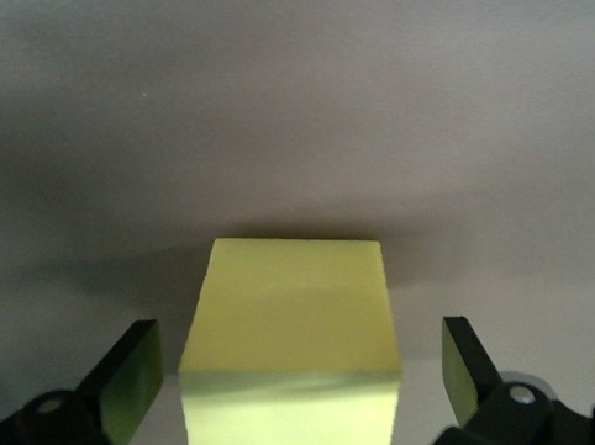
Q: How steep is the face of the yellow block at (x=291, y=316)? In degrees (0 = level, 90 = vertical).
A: 86°
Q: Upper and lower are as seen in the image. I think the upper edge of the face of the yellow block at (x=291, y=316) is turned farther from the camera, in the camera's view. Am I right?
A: Yes
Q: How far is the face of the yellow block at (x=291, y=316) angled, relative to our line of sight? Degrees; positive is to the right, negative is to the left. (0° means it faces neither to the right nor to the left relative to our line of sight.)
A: -2
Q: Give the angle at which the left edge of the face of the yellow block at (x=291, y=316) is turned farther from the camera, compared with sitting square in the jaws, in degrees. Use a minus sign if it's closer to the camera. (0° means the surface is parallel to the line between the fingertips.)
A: -2
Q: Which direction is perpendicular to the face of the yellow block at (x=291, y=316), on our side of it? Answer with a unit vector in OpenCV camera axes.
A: (-0.01, -0.85, -0.53)
